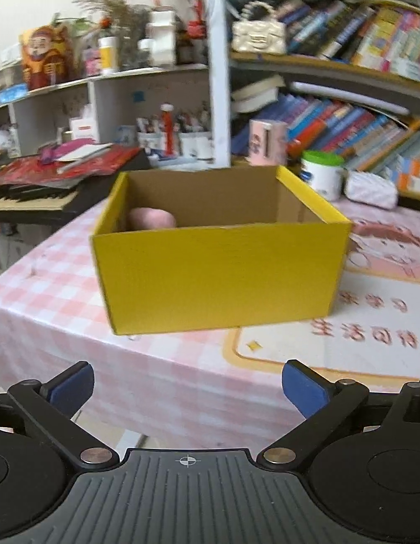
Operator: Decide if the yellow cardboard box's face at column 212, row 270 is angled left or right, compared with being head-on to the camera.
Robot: Right
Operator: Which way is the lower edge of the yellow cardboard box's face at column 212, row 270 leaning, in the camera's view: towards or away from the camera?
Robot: Away from the camera
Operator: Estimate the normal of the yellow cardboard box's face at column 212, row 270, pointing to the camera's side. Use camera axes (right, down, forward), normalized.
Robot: (0.12, 0.56, -0.82)
